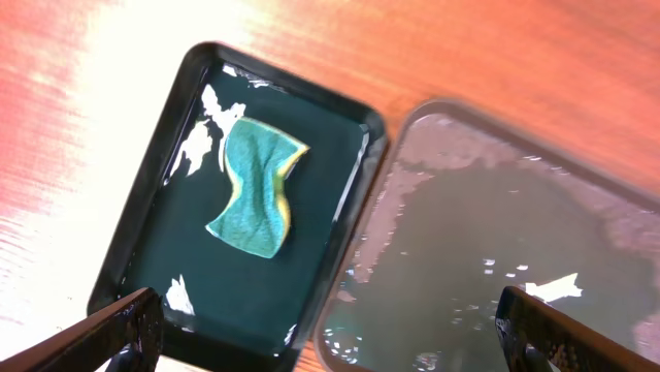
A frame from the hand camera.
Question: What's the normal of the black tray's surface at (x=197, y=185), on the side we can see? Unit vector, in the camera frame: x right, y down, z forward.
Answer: x=0.10, y=0.03, z=-1.00

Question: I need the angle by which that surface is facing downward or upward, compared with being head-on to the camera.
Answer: 2° downward

